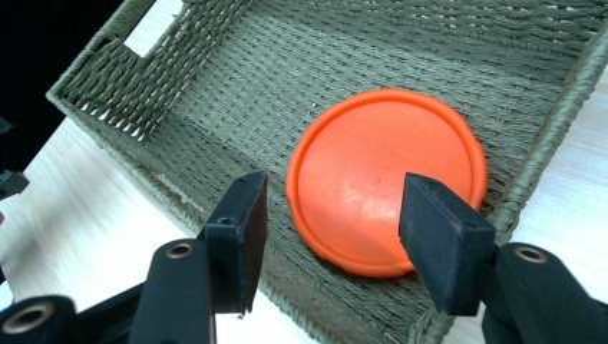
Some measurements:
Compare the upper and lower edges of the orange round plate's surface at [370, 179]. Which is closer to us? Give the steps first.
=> Normal (right, down, forward): (-0.37, -0.35, -0.86)
Result: lower
